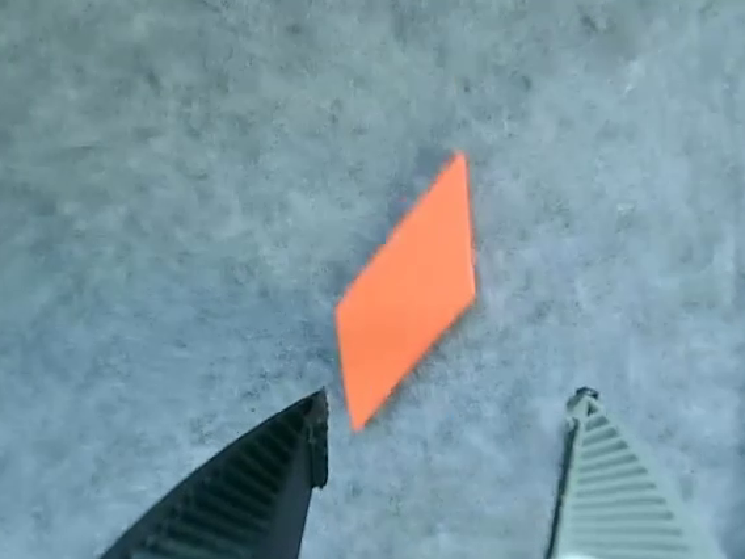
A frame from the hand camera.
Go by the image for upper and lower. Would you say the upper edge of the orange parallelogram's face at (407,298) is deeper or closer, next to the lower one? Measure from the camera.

closer

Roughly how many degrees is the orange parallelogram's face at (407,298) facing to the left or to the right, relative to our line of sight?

4 deg to the left

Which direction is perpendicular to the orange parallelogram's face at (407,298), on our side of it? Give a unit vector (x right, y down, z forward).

(-0.12, 0.17, -0.98)

